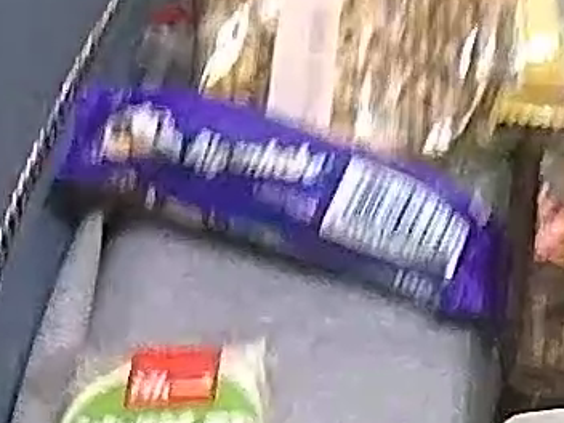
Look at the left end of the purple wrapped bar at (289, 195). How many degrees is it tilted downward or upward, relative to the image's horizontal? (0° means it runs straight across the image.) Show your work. Ends: left (64, 124); right (513, 274)
Result: Up by 19°.
